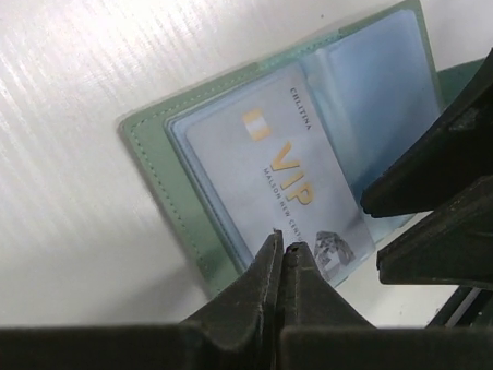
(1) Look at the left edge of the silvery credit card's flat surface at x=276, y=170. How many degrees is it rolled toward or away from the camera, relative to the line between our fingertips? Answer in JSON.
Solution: {"direction": "toward", "degrees": 35}
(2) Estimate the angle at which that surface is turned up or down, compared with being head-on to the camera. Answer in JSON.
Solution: {"direction": "down", "degrees": 1}
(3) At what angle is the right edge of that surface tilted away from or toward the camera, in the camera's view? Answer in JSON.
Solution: {"direction": "away", "degrees": 30}
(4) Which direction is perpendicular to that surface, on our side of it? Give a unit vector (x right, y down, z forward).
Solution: (0.44, 0.04, -0.90)
